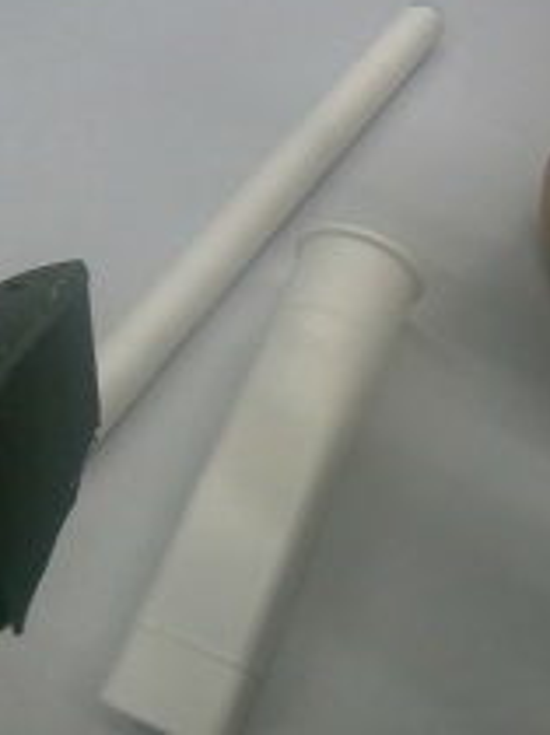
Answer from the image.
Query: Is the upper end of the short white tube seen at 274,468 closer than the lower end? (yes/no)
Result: no
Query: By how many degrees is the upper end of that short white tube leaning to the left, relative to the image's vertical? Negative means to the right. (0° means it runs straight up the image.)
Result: -23
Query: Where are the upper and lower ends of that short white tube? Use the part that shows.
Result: 373,235 and 162,731
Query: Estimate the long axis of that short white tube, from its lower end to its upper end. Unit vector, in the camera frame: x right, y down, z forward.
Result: (0.39, -0.87, 0.31)
